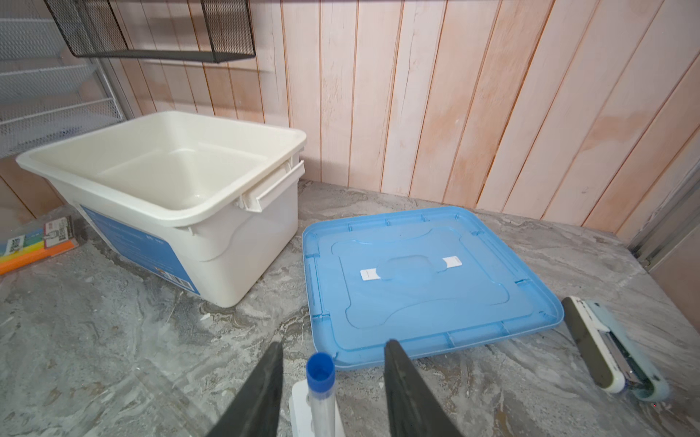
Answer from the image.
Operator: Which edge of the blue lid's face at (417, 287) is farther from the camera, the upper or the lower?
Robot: Upper
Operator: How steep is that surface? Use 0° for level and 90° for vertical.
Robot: 1°
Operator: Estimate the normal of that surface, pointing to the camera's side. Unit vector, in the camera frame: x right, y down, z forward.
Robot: [0.03, -0.79, -0.61]
